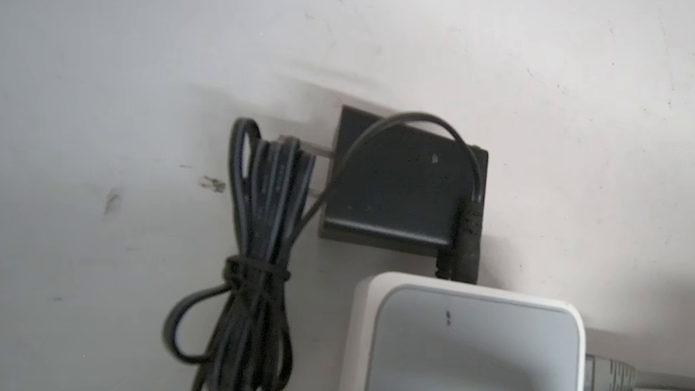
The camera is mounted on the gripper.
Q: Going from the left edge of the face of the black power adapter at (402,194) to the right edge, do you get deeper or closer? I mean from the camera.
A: deeper
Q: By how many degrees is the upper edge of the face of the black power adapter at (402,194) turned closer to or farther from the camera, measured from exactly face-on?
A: 15 degrees farther
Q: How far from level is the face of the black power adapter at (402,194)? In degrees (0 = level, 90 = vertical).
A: 7 degrees
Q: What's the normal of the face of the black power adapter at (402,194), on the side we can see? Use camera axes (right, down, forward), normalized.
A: (0.12, -0.25, -0.96)
